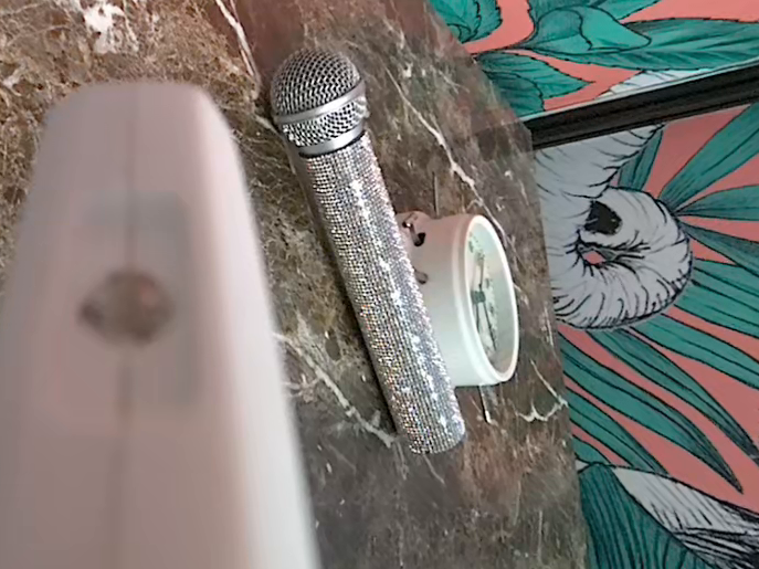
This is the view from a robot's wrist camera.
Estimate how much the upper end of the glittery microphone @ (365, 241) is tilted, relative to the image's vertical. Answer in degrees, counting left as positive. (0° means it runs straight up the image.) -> 18
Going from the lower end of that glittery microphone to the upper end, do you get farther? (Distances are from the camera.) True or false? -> false
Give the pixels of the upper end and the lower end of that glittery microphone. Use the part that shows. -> (302, 49) and (434, 452)
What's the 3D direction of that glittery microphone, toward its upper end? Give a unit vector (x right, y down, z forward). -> x=-0.27, y=-0.84, z=-0.48
